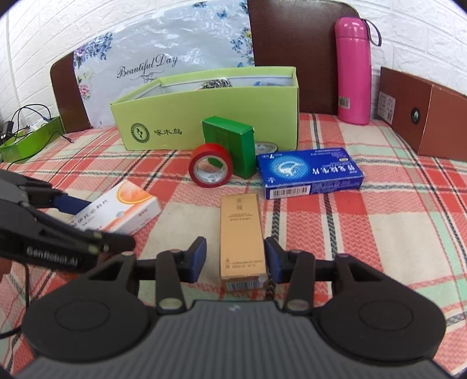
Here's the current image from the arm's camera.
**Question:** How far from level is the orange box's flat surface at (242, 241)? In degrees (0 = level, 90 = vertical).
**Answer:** 2 degrees.

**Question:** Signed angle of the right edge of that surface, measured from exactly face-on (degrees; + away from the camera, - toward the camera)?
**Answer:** -3

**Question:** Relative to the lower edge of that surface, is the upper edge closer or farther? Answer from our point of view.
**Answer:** Farther.

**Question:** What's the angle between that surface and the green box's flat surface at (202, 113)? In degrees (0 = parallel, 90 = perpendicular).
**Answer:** 89 degrees.

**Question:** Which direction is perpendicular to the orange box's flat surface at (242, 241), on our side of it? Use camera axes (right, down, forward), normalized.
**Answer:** x=-0.07, y=-0.75, z=-0.66

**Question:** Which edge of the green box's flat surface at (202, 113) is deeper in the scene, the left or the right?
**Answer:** Left.

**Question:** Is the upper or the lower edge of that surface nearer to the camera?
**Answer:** Upper.

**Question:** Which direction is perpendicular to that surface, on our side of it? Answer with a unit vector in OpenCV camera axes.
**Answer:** x=-0.24, y=0.66, z=-0.71

